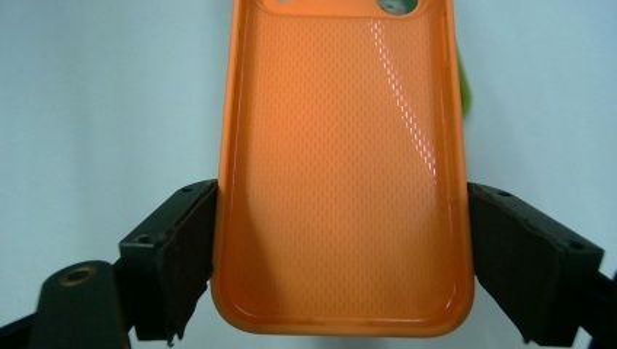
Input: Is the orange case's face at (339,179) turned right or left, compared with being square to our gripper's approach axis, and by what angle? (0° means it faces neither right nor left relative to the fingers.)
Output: 0°.
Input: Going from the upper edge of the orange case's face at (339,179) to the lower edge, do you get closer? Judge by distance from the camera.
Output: Yes.
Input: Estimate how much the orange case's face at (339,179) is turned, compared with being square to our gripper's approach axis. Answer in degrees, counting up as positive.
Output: 30
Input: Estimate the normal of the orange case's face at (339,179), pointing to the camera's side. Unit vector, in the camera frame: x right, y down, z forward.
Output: [0.00, -0.20, -0.98]
